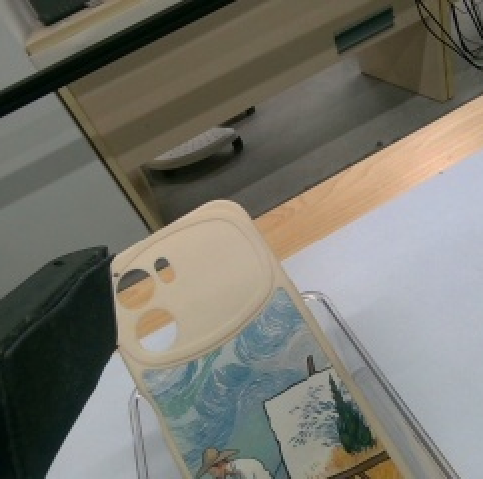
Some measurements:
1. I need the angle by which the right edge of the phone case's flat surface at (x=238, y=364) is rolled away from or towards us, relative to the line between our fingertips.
3° towards.
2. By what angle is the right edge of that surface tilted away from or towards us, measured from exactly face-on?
5° towards.
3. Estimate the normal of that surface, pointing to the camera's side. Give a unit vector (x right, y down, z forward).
x=-0.09, y=-0.24, z=-0.97
